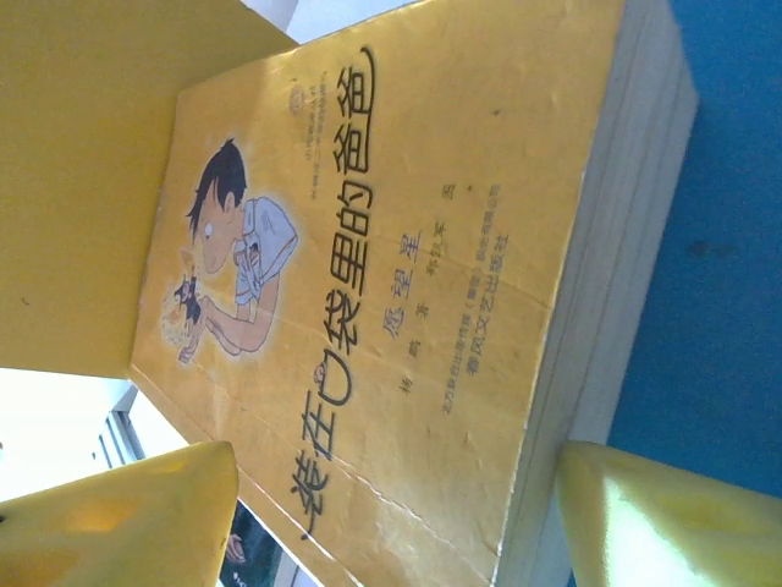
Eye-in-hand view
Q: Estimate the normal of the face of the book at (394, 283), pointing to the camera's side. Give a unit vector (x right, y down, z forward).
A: (-0.72, -0.11, -0.69)
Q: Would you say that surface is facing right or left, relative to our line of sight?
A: Left.
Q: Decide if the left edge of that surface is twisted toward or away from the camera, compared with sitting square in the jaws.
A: Away from the camera.
